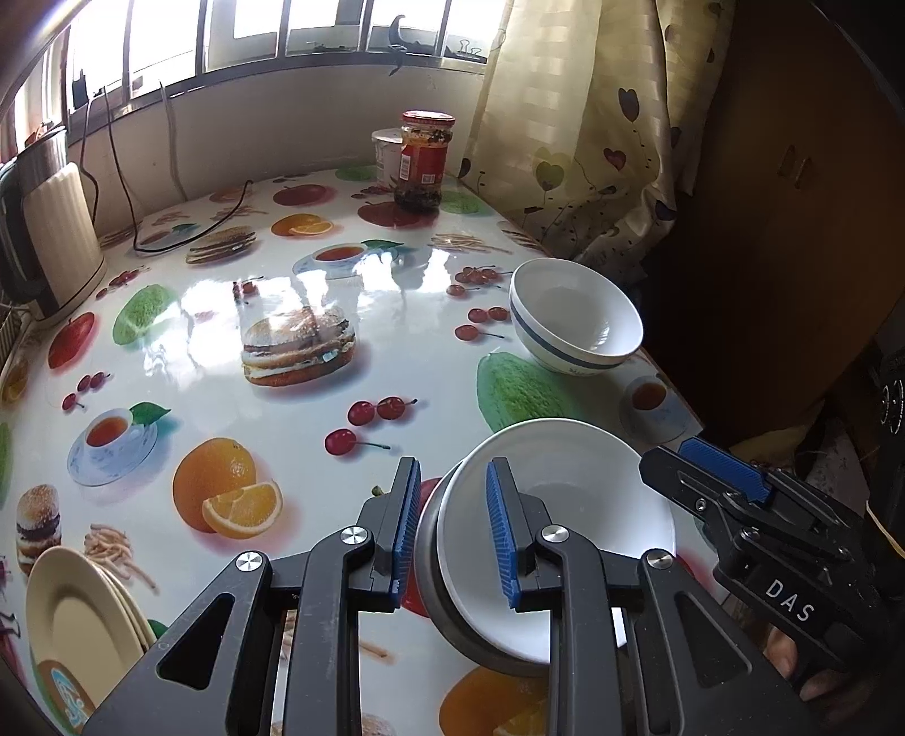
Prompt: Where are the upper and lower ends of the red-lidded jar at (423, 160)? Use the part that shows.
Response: (429, 111) and (417, 210)

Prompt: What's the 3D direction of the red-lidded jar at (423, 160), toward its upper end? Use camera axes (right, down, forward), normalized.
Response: x=0.14, y=-0.66, z=-0.74

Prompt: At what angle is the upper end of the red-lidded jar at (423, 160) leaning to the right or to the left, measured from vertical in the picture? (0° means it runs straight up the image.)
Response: 7 degrees to the right

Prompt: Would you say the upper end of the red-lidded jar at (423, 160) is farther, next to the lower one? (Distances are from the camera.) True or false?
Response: false

